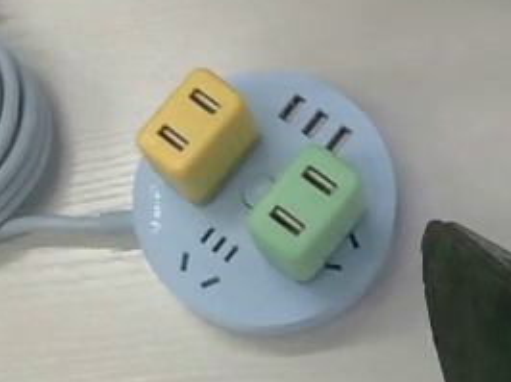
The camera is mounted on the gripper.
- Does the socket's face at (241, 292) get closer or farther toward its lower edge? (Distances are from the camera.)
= Closer
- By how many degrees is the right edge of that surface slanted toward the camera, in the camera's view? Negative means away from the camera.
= 9
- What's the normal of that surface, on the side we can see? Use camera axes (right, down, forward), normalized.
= x=-0.13, y=-0.26, z=-0.96
